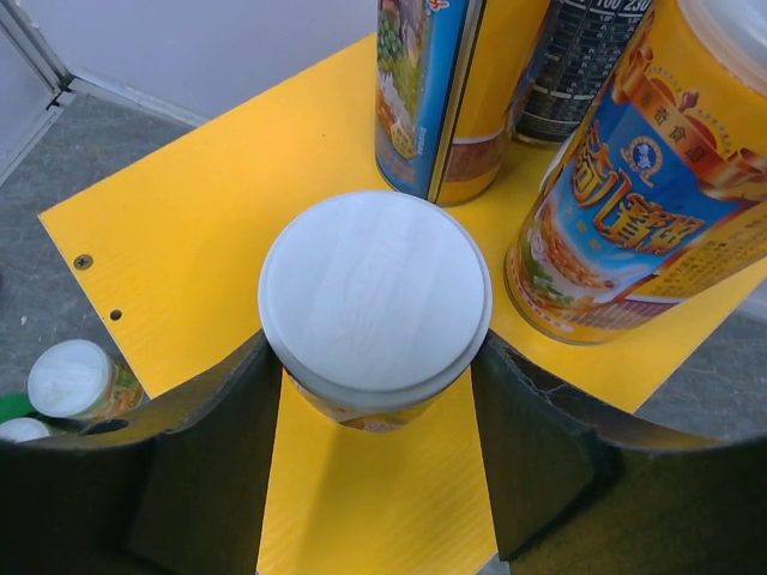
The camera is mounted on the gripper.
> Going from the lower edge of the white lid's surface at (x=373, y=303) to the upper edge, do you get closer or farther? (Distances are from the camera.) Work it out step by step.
Normal (right, down, forward): [0.01, -0.22, -0.98]
Result: farther
